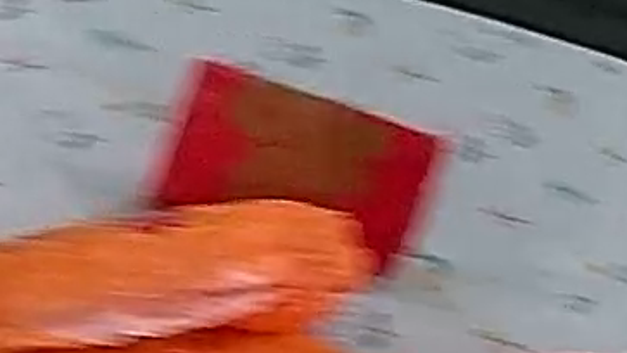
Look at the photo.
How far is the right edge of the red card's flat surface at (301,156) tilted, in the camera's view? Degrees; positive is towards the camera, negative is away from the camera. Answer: -4
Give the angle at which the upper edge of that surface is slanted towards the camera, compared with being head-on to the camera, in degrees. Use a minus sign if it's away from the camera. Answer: 13
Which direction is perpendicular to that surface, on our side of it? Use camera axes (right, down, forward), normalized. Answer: (0.08, 0.25, -0.97)
